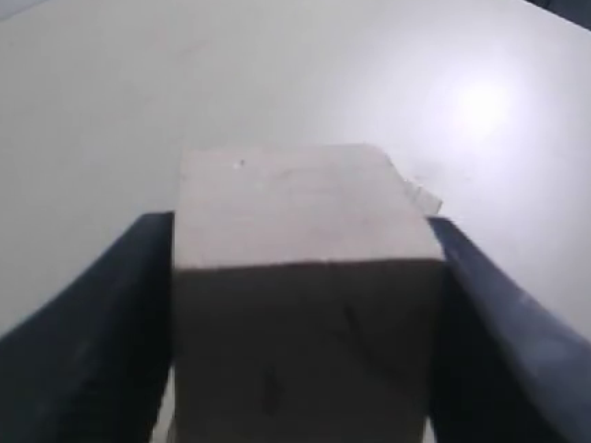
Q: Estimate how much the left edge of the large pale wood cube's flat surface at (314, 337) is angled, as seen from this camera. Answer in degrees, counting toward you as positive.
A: 10
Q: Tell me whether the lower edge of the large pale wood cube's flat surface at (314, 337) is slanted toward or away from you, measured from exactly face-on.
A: Away
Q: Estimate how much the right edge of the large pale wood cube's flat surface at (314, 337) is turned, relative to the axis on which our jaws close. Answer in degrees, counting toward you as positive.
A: -7
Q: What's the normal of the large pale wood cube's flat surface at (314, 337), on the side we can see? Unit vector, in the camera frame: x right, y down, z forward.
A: x=0.11, y=0.53, z=-0.84
